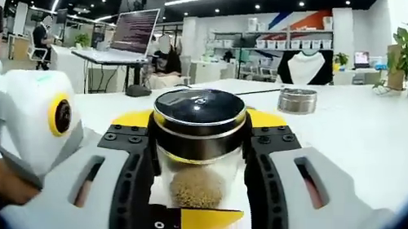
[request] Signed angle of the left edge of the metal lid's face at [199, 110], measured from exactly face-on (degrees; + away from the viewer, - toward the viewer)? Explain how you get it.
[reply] Normal (right, down, forward): (0.04, -0.83, -0.56)
Result: -3
